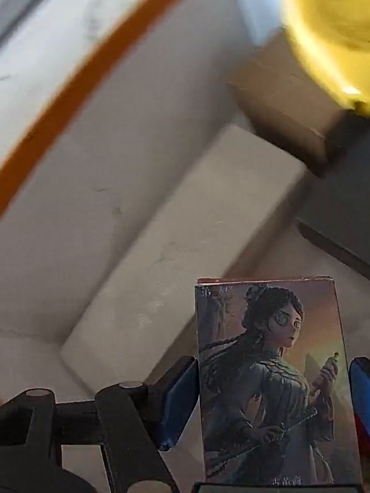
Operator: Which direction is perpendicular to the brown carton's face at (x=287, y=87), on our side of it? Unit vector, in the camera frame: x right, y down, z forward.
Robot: [-0.40, -0.21, -0.89]
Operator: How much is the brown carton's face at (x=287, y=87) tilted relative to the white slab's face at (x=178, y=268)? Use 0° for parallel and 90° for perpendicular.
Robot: 4 deg.
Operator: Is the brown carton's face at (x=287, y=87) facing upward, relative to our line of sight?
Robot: Yes.
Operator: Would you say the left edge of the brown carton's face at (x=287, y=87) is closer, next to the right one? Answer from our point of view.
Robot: No.
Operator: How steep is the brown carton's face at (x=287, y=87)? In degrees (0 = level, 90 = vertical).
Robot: 5 deg.
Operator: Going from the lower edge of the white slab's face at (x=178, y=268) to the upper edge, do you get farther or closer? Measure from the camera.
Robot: Farther.
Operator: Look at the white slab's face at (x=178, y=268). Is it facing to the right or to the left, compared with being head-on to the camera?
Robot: Left.
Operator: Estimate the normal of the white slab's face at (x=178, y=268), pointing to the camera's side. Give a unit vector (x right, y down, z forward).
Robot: [-0.41, -0.27, -0.87]
